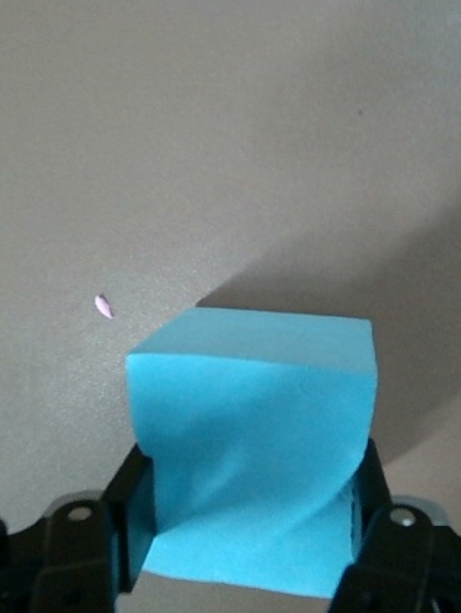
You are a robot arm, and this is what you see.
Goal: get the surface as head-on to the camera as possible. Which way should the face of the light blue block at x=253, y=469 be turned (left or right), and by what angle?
turn it 11° right
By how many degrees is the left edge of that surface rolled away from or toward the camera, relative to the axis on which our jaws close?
6° away
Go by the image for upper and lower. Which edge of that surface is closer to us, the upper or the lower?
upper
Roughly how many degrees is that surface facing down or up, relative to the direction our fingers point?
5° down
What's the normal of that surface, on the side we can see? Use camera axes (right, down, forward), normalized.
x=-0.22, y=0.24, z=-0.95
